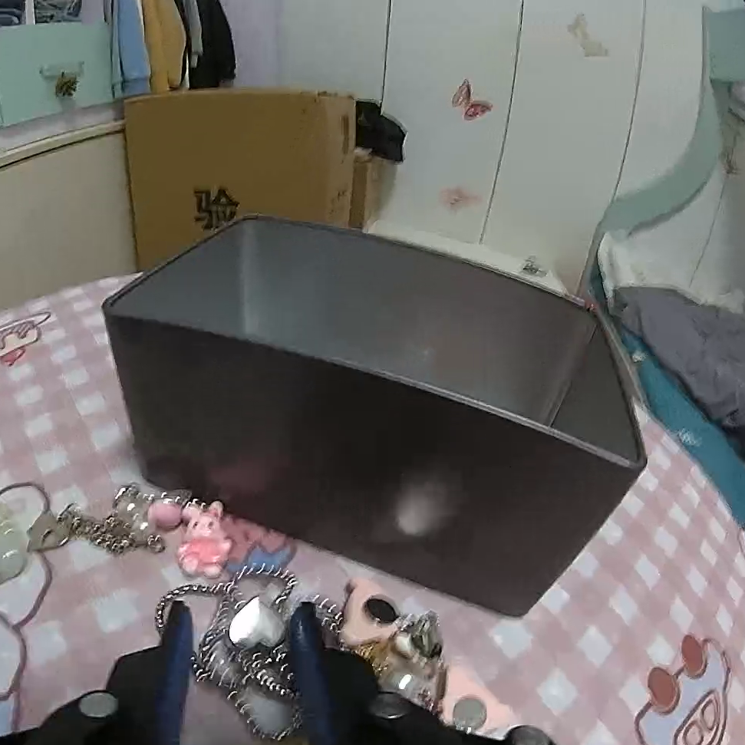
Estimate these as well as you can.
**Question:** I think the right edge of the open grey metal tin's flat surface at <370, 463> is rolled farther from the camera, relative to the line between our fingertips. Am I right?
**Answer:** no

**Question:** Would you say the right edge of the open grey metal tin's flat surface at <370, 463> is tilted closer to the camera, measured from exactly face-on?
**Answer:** yes

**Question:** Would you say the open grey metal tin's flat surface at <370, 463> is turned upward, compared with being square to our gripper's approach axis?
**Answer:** no

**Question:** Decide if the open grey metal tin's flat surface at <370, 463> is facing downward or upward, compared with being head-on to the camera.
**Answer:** down

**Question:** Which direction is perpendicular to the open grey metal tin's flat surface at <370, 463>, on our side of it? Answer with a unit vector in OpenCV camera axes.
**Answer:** [-0.25, 0.51, -0.82]

